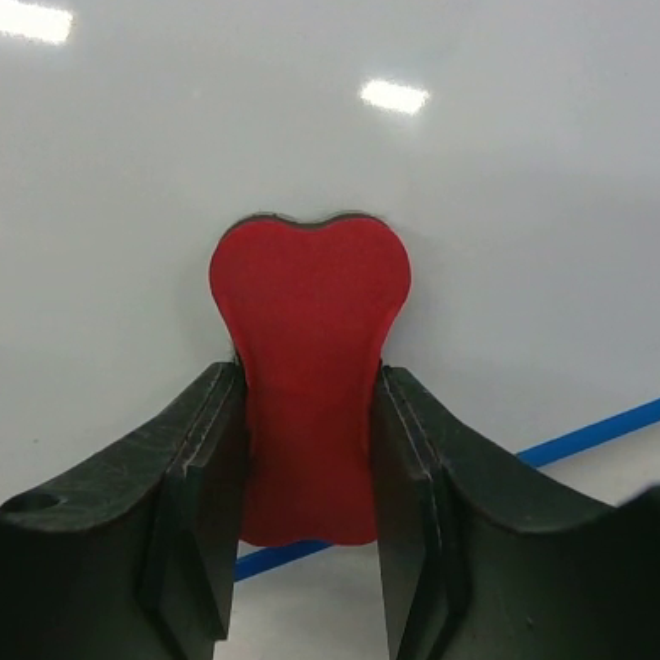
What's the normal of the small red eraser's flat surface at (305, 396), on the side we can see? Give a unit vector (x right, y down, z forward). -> x=0.08, y=0.27, z=-0.96
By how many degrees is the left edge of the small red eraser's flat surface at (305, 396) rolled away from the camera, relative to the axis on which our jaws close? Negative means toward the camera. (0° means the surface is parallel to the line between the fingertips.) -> -2
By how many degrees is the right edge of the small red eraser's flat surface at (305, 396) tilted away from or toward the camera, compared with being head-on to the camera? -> 3° away from the camera
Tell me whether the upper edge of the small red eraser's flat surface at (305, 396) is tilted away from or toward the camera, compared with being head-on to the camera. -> toward the camera
